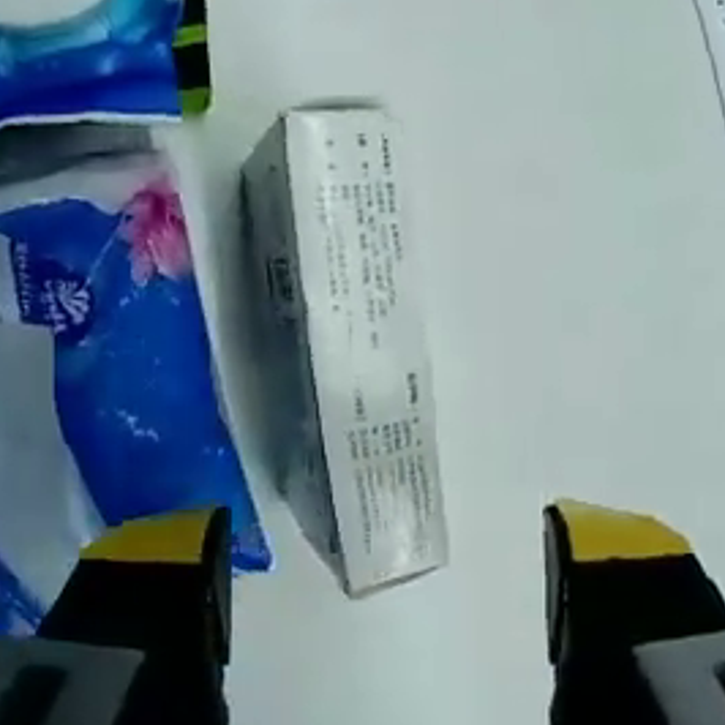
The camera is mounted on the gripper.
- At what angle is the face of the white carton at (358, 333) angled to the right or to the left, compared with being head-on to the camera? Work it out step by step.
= Normal (right, down, forward): [0.33, 0.15, -0.93]
Result: Right by 19°.
